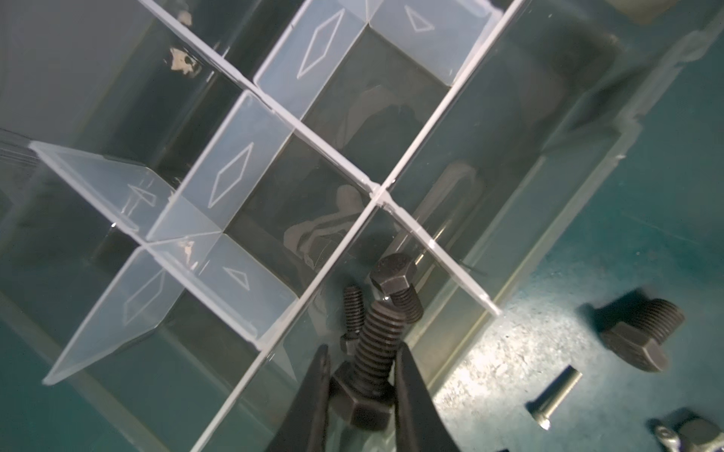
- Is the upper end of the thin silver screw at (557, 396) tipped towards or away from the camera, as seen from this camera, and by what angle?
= 1° towards
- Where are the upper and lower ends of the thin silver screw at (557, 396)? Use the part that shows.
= (579, 371) and (536, 422)
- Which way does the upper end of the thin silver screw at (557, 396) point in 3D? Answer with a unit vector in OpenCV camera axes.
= [0.65, -0.76, -0.04]
